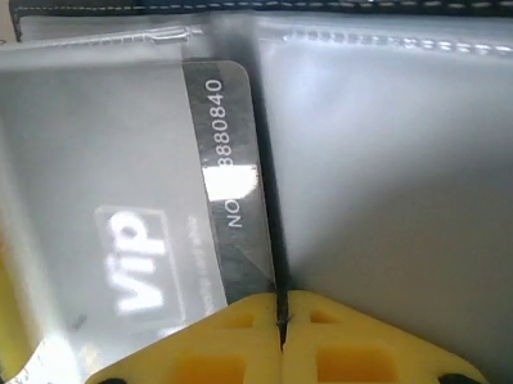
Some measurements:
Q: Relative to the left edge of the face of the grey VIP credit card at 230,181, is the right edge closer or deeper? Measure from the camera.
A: Closer
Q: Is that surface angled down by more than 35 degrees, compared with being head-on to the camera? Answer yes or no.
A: No
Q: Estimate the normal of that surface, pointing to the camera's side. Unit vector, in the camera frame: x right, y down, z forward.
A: [-0.23, 0.44, -0.87]
